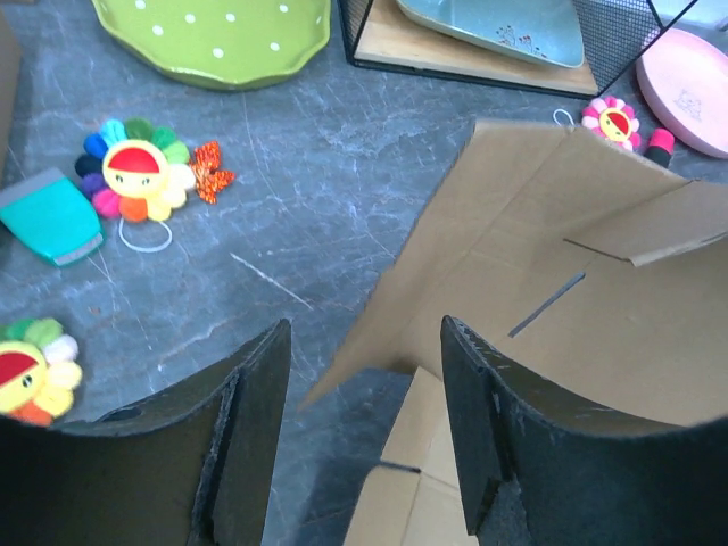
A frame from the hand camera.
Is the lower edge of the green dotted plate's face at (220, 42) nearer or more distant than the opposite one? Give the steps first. Normal (right, down, forward): (0.29, -0.38, -0.88)
Result: Nearer
